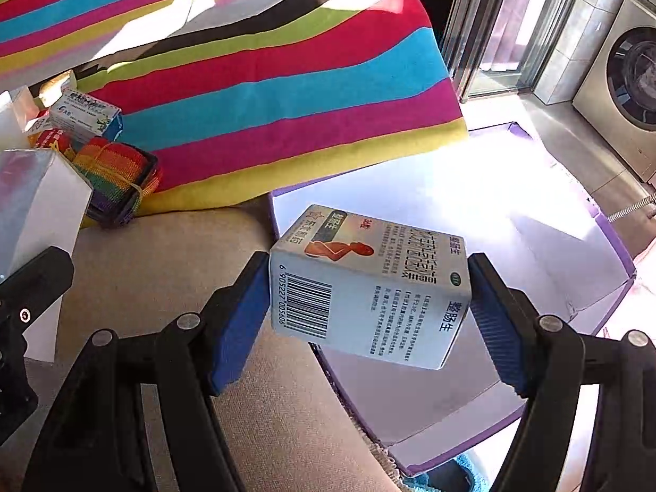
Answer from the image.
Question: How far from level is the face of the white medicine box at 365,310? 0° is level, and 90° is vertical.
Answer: 56 deg

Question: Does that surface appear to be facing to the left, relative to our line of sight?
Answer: Yes

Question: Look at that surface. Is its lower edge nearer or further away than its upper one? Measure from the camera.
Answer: Further away

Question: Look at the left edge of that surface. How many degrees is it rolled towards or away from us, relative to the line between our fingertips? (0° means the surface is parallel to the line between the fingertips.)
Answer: Away by 10 deg

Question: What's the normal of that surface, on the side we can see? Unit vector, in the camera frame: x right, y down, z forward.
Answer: [-0.28, 0.43, -0.86]

